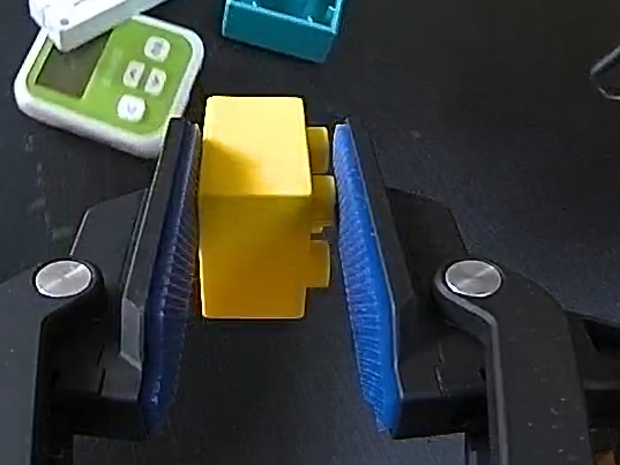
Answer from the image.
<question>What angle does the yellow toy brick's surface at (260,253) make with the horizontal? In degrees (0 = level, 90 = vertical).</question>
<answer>61°.</answer>
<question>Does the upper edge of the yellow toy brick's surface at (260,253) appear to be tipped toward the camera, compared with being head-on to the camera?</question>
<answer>Yes.</answer>
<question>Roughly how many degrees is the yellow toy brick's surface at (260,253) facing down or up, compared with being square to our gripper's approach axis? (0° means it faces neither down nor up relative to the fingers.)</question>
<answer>Down by 10°.</answer>
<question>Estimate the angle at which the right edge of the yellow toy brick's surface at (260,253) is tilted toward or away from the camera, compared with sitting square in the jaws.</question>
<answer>Toward the camera by 1°.</answer>
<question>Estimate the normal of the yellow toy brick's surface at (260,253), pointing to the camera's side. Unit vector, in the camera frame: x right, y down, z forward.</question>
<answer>[0.04, 0.73, -0.69]</answer>
